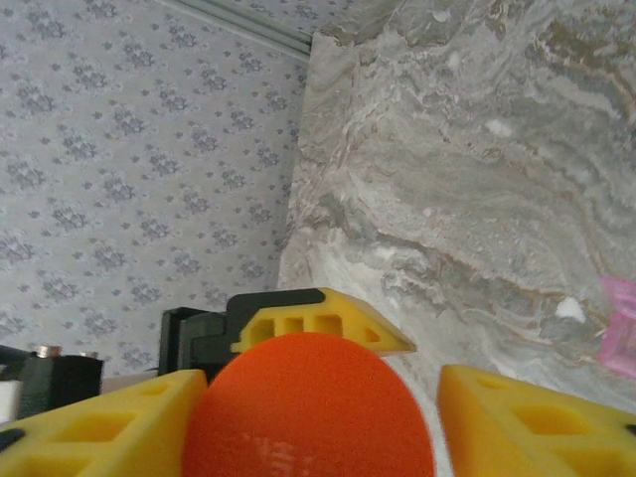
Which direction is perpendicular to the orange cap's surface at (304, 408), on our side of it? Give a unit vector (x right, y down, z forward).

x=-0.14, y=-0.46, z=-0.88

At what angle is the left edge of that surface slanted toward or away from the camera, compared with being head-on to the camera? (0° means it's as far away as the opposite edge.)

10° away

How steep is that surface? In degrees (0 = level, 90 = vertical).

51°

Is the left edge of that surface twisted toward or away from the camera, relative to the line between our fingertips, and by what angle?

7° away

